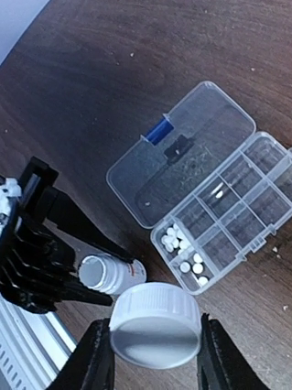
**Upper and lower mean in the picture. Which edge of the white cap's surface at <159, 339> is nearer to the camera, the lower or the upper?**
Upper.

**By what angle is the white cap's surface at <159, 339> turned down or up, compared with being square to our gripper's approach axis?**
Up by 6 degrees.

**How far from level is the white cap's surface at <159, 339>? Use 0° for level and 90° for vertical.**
48 degrees.

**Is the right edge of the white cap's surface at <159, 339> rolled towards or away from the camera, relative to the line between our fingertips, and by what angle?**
0 degrees.

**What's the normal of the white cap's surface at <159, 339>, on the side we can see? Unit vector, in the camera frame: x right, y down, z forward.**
[-0.03, 0.38, -0.93]

